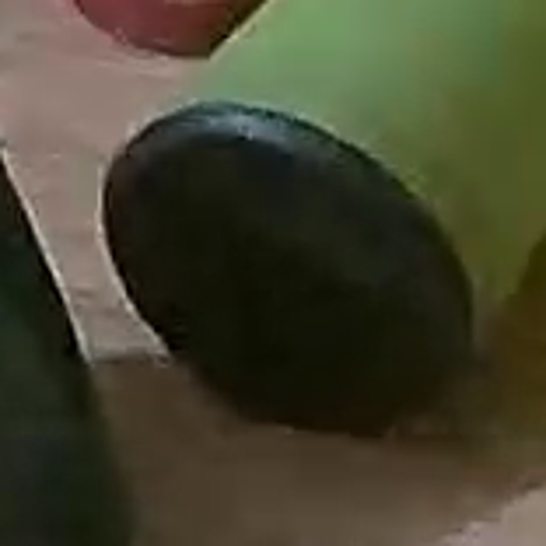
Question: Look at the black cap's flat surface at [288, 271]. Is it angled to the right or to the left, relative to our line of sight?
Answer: To the left

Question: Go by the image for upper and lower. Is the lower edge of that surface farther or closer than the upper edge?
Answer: Farther

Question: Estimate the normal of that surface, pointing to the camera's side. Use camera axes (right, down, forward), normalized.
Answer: [-0.41, 0.59, -0.70]

